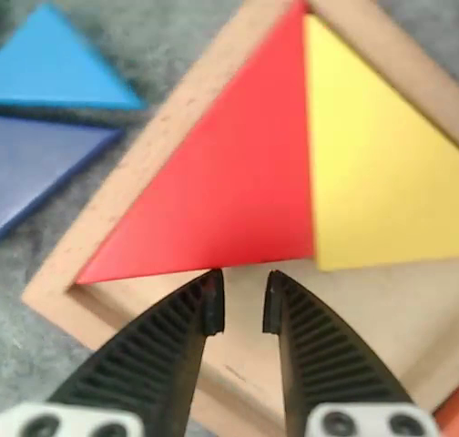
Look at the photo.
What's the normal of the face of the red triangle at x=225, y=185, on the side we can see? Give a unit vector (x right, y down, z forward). [-0.05, 0.21, -0.98]
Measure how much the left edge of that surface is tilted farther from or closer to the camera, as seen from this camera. Farther by 3°
